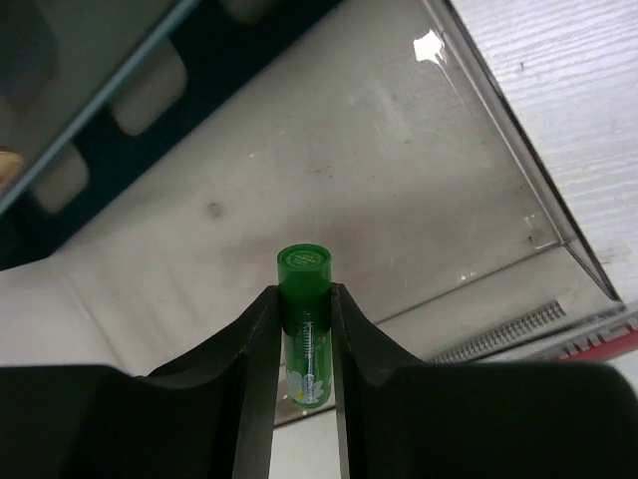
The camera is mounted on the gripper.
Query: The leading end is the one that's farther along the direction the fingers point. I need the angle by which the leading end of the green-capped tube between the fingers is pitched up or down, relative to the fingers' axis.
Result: 61 degrees up
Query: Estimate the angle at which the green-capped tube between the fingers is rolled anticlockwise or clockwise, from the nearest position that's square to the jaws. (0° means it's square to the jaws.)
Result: 0 degrees
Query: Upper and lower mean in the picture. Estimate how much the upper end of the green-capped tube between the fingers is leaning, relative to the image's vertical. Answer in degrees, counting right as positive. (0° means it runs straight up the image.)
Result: -2
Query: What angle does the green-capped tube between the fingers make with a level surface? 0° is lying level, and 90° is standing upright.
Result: 6 degrees
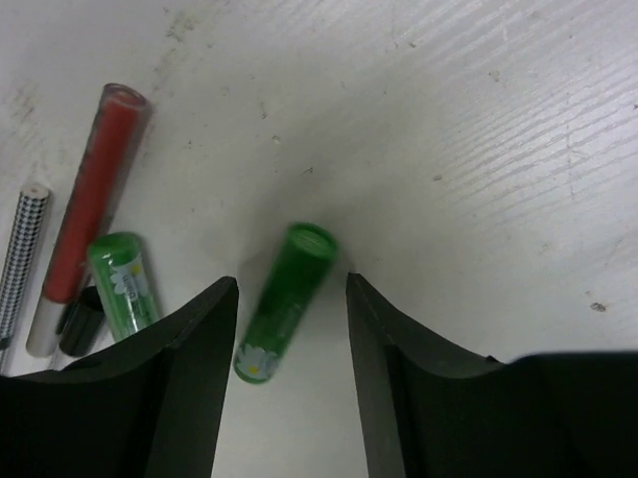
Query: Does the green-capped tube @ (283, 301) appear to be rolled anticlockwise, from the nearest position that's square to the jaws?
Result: no
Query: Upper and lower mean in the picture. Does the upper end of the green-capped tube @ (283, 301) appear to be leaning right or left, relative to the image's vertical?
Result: right
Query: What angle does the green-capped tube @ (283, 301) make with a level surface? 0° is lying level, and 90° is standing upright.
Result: 9 degrees
